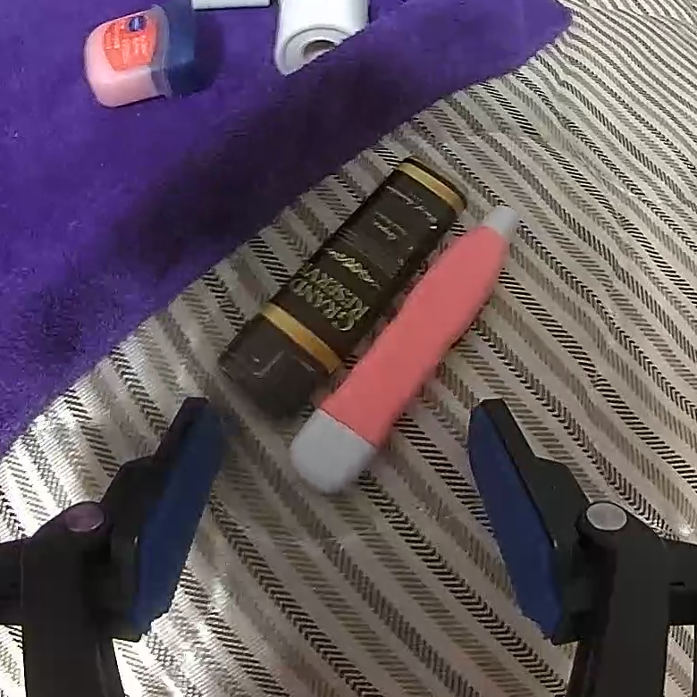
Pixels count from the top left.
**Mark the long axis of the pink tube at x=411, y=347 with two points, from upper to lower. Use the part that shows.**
x=509, y=208 and x=308, y=483

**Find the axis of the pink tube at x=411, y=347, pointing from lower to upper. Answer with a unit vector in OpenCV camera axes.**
[0.59, -0.75, 0.31]

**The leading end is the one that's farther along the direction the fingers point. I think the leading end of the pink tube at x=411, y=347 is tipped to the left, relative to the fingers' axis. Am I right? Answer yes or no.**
No

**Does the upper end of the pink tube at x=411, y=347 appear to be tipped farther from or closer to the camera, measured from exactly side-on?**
Farther

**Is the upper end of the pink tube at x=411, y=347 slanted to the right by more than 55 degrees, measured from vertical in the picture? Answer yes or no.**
No

